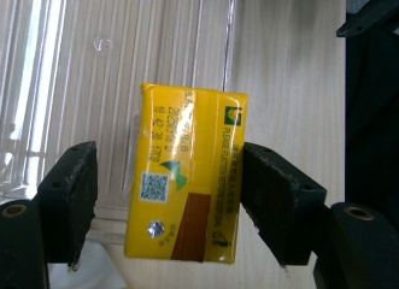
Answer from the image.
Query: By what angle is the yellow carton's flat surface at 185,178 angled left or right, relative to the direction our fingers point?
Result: 4 degrees right
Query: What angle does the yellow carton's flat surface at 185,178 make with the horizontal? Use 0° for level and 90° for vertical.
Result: 2 degrees
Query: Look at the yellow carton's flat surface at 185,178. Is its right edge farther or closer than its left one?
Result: farther
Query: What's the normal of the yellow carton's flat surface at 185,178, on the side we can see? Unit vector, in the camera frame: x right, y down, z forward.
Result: [0.27, -0.05, -0.96]
